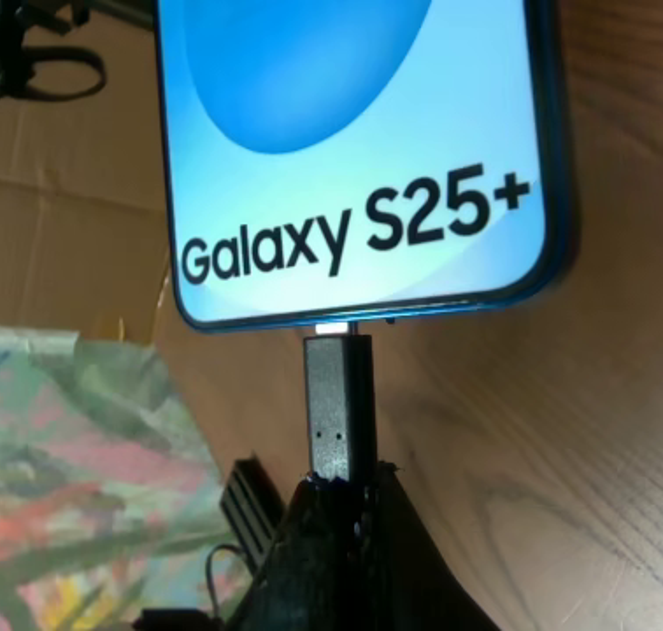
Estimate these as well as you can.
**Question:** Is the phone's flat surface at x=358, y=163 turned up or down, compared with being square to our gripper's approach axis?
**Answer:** up

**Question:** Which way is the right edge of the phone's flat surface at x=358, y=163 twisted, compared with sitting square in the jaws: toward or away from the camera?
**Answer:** toward

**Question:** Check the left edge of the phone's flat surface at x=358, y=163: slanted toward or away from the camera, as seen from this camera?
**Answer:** away

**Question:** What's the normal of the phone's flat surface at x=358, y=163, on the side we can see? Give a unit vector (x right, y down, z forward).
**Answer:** [-0.51, 0.04, -0.86]

